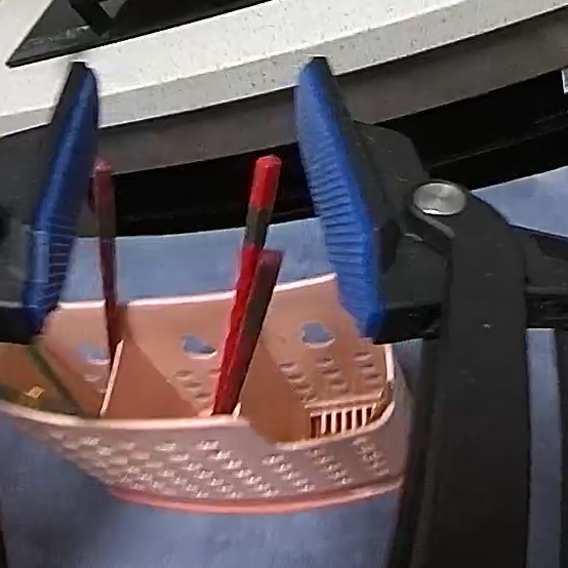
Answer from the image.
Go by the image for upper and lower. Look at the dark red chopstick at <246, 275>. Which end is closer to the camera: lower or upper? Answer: the upper end
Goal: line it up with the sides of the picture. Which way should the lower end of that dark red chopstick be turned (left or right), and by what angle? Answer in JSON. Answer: {"turn": "right", "degrees": 12}
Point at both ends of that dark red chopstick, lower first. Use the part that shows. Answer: <218, 394> and <271, 154>
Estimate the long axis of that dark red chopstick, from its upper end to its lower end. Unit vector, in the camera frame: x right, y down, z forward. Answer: (-0.17, 0.73, 0.66)
